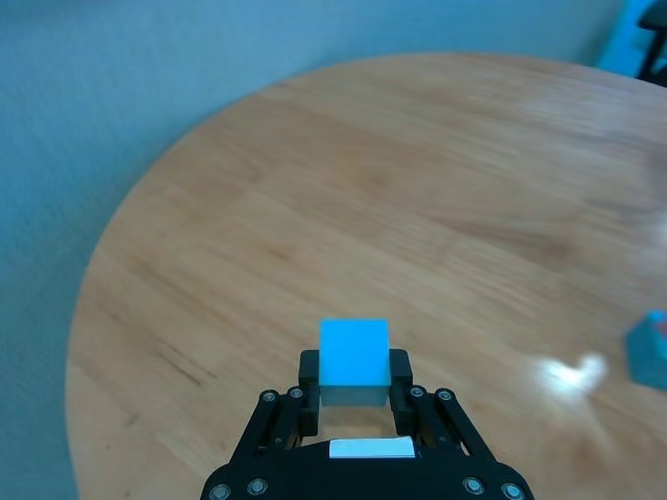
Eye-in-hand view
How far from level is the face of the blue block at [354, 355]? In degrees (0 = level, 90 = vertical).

1 deg

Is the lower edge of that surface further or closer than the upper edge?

closer

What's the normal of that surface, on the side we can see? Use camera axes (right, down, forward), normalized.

[-0.03, -0.64, -0.77]

